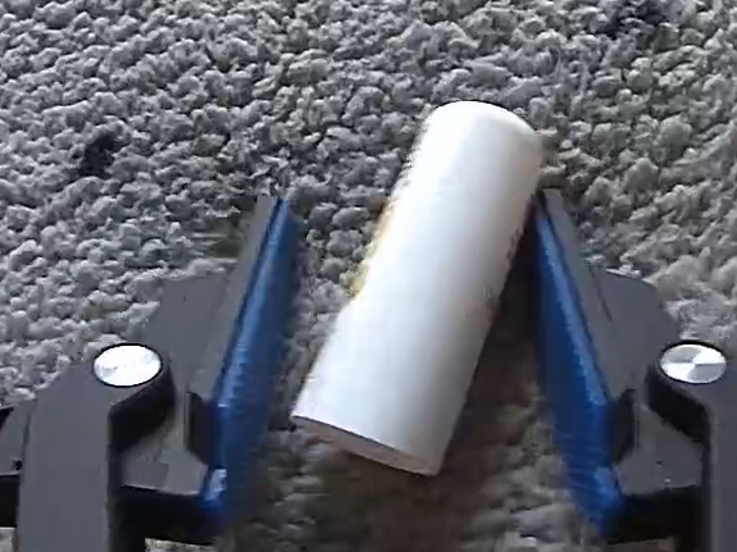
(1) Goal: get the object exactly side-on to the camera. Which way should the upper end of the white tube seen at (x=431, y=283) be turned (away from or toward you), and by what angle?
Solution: turn it toward me by 16 degrees
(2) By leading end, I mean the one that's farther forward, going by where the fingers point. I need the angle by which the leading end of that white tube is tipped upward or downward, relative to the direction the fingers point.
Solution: up by 40 degrees
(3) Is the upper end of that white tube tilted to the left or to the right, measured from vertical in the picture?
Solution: right
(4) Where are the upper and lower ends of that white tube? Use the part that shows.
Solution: (x=494, y=106) and (x=364, y=457)
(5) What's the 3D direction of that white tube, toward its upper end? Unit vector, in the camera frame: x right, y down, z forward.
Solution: (0.36, -0.90, 0.25)
